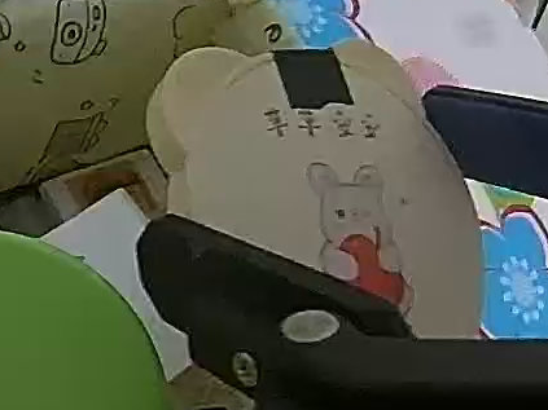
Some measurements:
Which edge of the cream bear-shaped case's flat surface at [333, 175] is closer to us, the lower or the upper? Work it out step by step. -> Normal (right, down, forward): (0.47, -0.38, -0.80)
Result: The lower edge.
